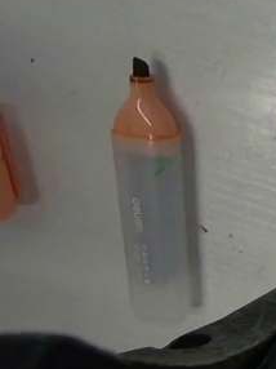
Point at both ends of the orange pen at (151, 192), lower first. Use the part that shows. (164, 323) and (140, 58)
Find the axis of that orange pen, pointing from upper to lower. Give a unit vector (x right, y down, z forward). [0.08, 0.93, 0.36]
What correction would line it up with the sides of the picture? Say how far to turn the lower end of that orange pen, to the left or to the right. Turn it to the left by 5 degrees.
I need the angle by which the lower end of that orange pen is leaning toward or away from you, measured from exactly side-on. Away from me by 23 degrees.
